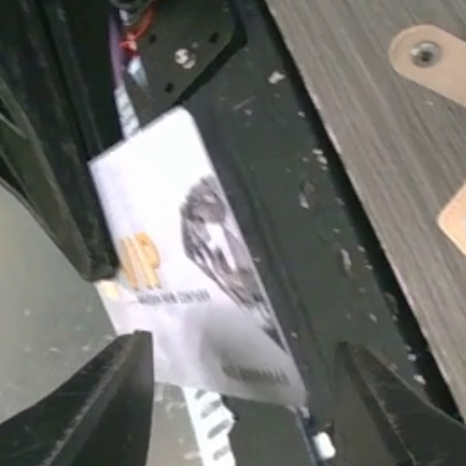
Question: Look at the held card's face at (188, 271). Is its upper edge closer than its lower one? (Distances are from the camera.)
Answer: Yes.

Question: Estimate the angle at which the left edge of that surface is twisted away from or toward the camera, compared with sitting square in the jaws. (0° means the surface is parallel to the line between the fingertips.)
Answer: 50° away.

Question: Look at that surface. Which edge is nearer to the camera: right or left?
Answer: Right.

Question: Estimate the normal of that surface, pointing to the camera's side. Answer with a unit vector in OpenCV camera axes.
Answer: (-0.78, 0.32, -0.53)

